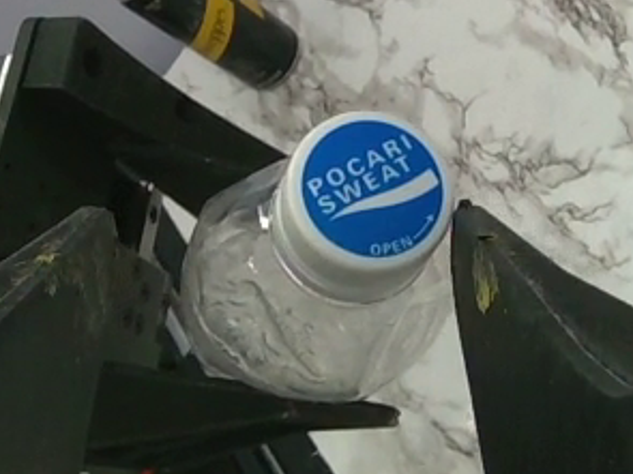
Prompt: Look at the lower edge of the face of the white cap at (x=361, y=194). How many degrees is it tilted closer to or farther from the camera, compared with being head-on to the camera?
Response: Closer to the camera by 16°.

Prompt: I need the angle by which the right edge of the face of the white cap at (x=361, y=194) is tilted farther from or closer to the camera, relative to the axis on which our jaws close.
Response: Farther from the camera by 5°.

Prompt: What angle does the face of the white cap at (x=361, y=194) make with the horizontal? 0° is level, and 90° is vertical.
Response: 45°.

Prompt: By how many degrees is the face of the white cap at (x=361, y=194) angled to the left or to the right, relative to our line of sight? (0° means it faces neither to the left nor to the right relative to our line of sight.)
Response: To the right by 8°.

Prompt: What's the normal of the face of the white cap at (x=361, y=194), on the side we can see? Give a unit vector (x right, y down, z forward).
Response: [0.09, -0.22, -0.97]

